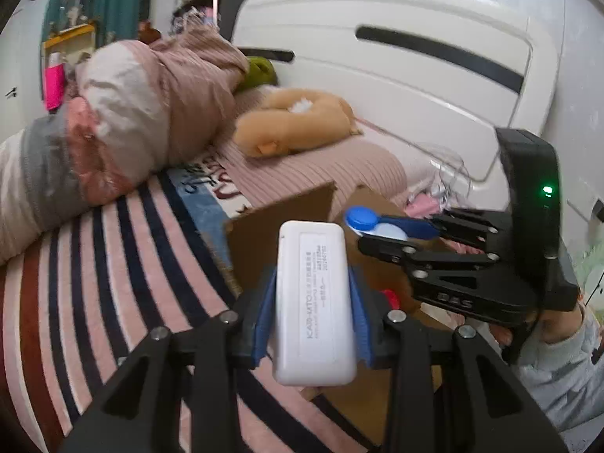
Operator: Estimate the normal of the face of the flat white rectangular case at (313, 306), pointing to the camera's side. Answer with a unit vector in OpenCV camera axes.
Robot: (0.10, -0.59, -0.80)
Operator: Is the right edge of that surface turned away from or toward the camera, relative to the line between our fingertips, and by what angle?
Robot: 7 deg away.
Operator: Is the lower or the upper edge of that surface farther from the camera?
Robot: Upper.
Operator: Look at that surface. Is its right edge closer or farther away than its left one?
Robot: Farther away.
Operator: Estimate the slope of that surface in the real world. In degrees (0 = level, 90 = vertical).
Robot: 11 deg.
